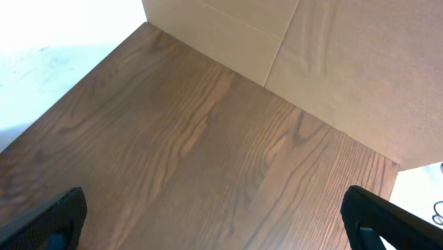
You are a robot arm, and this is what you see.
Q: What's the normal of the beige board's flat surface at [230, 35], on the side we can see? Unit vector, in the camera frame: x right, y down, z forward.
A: x=-0.56, y=0.75, z=-0.35
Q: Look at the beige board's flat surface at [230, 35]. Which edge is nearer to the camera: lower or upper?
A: the upper edge
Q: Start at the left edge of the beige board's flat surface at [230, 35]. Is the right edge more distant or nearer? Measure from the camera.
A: nearer
